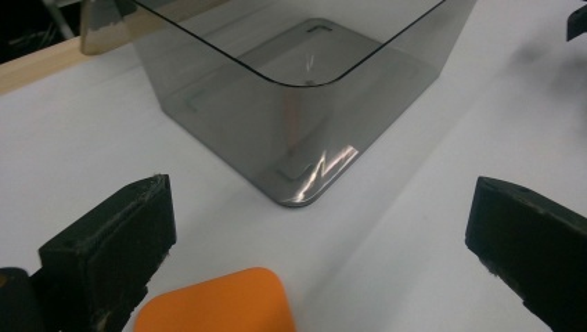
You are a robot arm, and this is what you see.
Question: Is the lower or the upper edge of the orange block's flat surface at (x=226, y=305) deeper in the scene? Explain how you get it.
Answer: Normal (right, down, forward): (0.04, -0.60, -0.80)
Result: the upper edge

